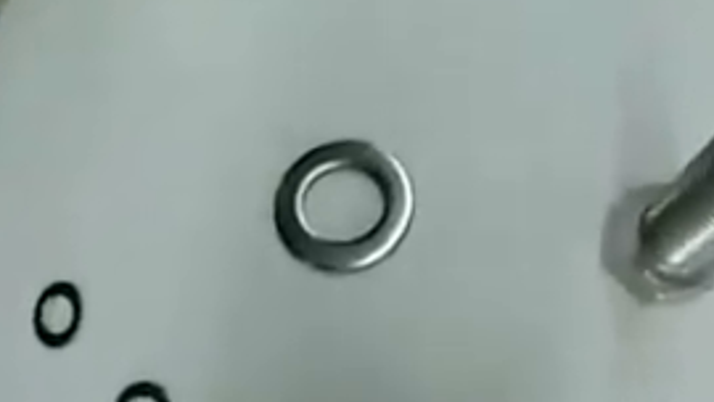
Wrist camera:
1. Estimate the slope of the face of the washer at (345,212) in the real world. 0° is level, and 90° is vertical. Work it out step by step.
Normal (right, down, forward): [-0.09, -0.39, -0.91]
Up: [-0.11, -0.40, -0.91]
Result: 1°
